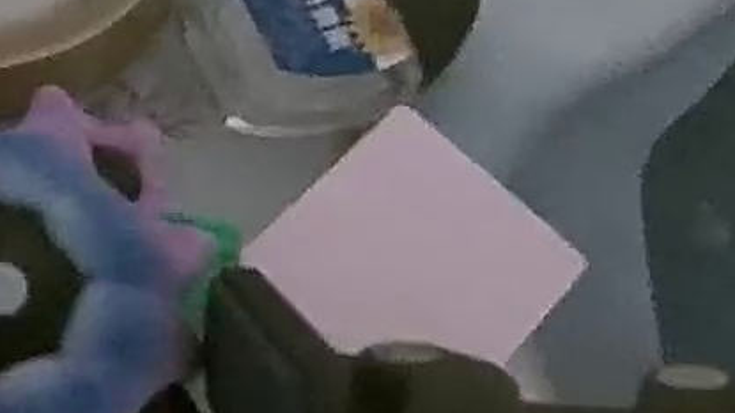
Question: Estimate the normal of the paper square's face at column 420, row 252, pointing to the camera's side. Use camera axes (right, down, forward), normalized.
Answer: [0.21, -0.43, -0.88]

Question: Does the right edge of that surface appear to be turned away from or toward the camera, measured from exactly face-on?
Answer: away

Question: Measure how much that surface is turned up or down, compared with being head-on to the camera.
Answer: up by 24 degrees

